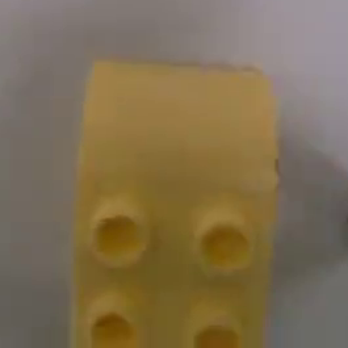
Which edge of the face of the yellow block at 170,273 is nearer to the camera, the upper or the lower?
The upper edge.
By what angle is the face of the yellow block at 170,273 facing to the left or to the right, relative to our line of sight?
To the right by 3°.
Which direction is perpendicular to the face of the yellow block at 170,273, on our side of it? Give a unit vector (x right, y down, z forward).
[0.06, 0.32, -0.95]
